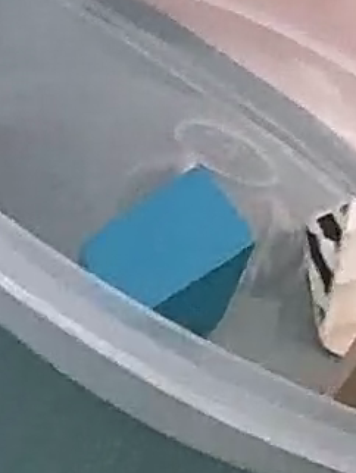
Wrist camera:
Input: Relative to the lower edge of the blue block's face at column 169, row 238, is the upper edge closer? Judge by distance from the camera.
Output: no
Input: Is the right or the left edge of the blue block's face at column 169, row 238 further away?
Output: left
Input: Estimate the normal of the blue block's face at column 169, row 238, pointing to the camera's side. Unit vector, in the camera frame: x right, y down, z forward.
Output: x=-0.35, y=-0.56, z=-0.75
